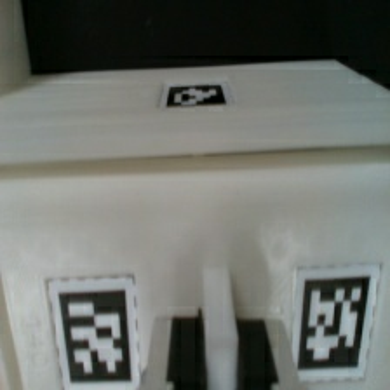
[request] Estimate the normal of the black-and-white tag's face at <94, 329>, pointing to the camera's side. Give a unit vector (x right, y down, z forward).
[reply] (0.01, 0.39, -0.92)
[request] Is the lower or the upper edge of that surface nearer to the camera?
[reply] Upper.
